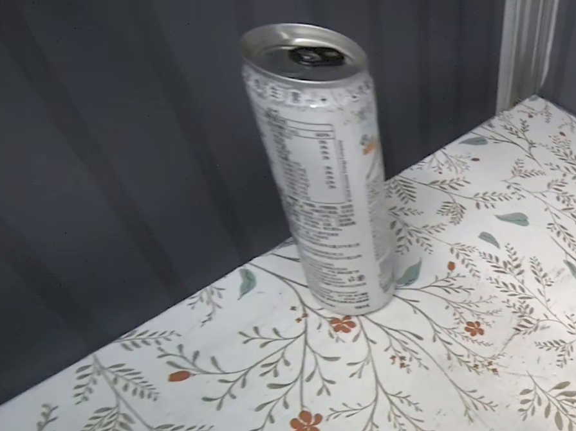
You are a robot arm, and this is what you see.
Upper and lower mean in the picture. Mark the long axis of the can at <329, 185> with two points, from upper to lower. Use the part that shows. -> <292, 23> and <359, 314>
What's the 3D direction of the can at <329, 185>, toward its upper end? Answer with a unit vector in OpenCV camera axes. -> (-0.19, -0.80, -0.57)
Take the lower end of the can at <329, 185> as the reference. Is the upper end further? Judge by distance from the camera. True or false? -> false
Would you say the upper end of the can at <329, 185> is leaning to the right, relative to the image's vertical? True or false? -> false
